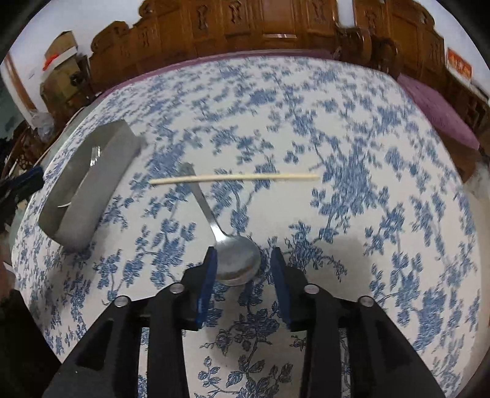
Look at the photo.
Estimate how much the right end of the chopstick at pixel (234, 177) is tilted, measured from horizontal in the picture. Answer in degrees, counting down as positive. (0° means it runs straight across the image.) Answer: -2
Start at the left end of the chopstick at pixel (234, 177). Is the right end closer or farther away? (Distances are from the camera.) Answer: closer
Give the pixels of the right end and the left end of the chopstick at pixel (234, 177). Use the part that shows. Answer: (319, 177) and (148, 182)
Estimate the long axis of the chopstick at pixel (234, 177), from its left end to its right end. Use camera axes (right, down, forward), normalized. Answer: (0.99, -0.01, -0.15)
